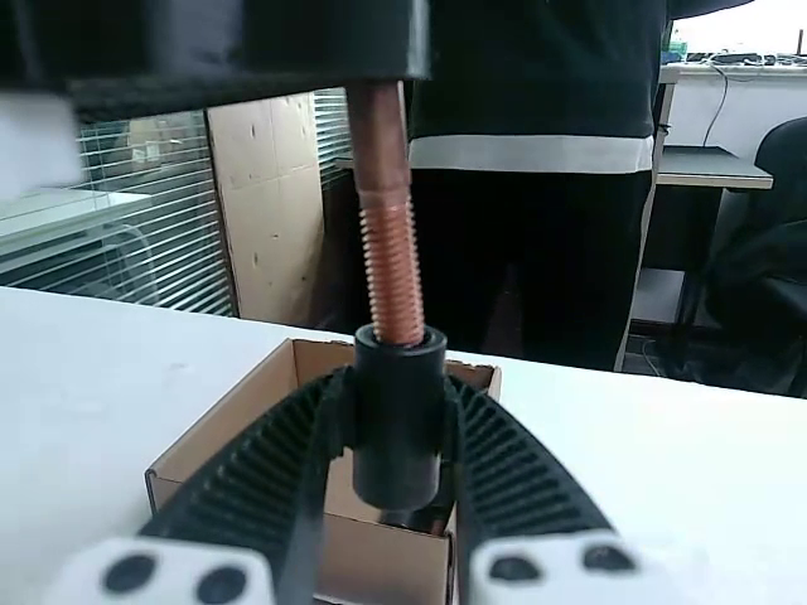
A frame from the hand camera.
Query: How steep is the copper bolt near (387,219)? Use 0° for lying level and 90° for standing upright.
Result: 85°
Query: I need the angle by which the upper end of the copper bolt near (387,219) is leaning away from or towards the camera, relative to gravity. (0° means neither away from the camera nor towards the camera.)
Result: 0°
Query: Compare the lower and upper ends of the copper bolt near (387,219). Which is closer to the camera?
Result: upper
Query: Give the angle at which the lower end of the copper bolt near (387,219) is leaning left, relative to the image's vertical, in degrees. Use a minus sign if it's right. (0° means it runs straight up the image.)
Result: -5
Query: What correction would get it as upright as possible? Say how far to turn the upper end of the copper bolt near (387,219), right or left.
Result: turn it 5° right
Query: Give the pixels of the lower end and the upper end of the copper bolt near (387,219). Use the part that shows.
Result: (399,346) and (374,83)
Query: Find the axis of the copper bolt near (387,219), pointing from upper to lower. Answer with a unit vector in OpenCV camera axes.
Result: x=0.08, y=0.92, z=0.38
